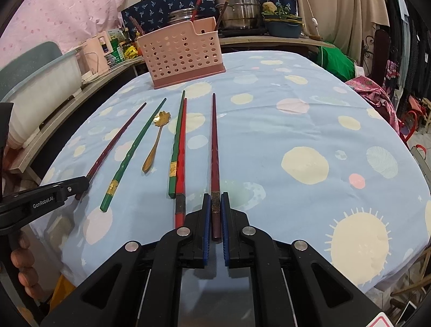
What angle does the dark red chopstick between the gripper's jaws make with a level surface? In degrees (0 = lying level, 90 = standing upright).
4°

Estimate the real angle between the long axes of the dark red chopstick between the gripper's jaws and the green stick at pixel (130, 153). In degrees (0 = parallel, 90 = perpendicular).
6°

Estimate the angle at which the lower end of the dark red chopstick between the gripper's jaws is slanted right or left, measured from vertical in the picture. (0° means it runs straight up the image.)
right by 1°

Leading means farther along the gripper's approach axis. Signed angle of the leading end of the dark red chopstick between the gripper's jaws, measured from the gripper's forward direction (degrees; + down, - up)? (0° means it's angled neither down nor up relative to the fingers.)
-27

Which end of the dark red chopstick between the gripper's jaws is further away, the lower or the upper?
the upper end

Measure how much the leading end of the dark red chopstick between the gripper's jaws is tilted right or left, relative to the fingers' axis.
left by 1°

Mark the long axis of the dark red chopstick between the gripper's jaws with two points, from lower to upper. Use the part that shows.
(216, 241) and (213, 93)

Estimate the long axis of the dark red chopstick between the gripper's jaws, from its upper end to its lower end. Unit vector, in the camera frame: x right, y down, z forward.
(0.02, 0.69, -0.72)

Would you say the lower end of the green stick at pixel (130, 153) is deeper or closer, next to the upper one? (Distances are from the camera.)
closer

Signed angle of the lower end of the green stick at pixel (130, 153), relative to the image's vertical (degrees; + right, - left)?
-29

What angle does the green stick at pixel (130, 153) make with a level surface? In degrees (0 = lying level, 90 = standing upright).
1°

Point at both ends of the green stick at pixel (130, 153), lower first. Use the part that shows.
(102, 211) and (166, 98)

